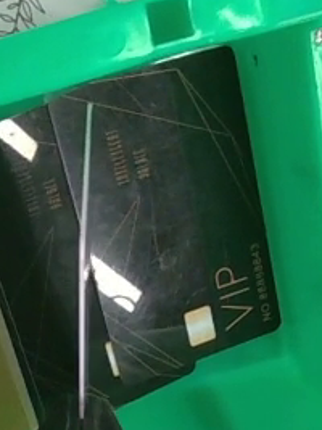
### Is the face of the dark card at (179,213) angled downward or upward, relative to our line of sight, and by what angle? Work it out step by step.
Normal (right, down, forward): x=0.28, y=0.19, z=-0.94
Result: down by 11°

